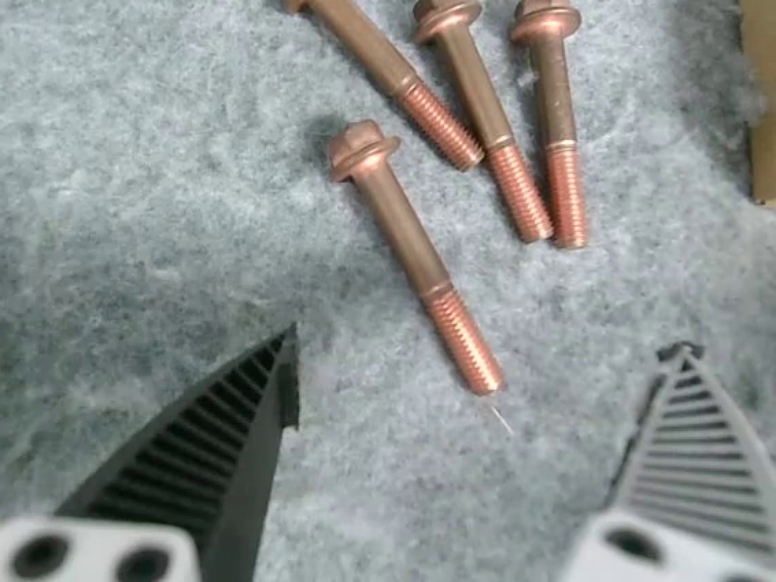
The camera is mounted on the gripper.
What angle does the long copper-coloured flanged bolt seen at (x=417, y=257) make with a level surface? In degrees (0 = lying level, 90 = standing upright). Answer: 4°.
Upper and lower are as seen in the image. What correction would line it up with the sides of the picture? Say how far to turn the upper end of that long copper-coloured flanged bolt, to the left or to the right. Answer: Turn it 28° to the right.
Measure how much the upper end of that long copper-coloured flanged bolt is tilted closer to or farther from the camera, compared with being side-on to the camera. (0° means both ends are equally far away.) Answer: 1° closer to the camera.
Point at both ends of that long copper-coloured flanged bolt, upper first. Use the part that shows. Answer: (x=348, y=126) and (x=490, y=392)
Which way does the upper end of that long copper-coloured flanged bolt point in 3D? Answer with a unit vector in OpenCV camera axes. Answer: (-0.47, -0.88, -0.04)
